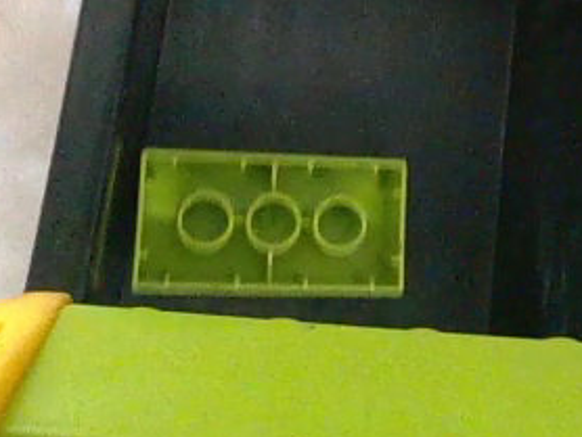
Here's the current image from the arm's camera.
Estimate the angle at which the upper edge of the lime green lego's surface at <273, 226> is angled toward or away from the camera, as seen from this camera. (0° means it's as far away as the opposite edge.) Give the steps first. Normal (right, down, forward): x=0.16, y=0.09, z=-0.98
Result: toward the camera by 6°
